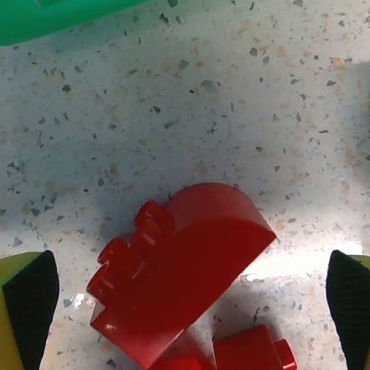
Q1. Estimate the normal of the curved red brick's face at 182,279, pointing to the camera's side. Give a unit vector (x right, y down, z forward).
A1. (-0.02, 0.28, -0.96)

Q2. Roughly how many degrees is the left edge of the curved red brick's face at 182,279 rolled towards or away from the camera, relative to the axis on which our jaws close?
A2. 0°.

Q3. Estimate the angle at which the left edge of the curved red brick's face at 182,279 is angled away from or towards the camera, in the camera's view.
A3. Away from the camera by 2°.

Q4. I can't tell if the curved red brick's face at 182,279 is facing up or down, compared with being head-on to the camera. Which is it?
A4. Down.

